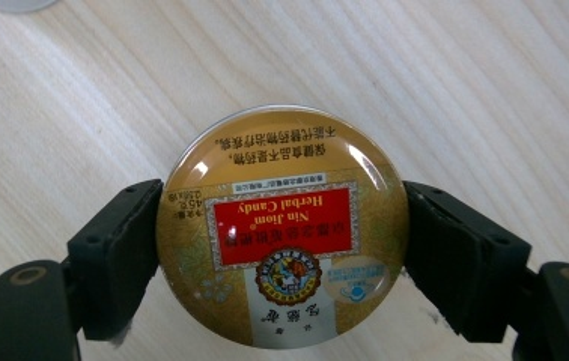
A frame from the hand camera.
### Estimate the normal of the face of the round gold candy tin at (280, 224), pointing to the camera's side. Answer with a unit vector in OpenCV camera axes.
x=0.15, y=0.17, z=-0.97

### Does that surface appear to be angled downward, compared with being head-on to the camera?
yes

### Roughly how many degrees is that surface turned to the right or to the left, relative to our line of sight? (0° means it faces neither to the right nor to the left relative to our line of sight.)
right by 8 degrees

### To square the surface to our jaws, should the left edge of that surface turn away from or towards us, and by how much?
turn it away from us by 3 degrees

